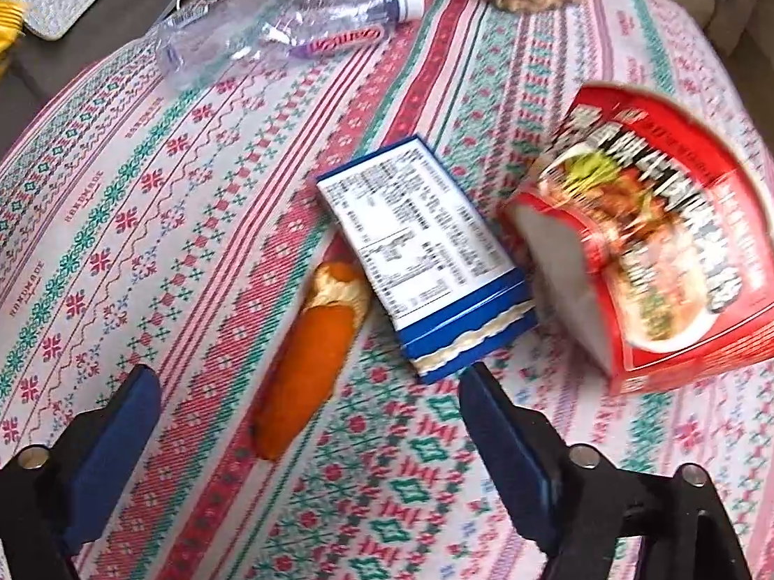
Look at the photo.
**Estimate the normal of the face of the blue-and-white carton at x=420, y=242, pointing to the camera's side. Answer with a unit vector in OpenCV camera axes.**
[-0.05, -0.41, -0.91]

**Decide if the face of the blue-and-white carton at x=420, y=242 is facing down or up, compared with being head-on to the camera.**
up

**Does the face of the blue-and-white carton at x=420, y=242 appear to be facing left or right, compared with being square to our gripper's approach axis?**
left

